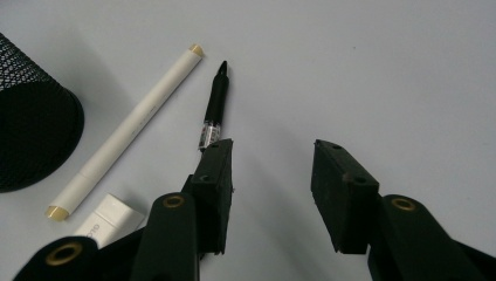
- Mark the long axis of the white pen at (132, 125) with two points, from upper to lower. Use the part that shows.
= (200, 47) and (52, 218)
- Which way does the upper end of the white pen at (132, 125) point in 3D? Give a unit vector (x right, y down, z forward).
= x=0.50, y=-0.79, z=0.36
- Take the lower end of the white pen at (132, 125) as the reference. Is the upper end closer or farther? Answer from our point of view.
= farther
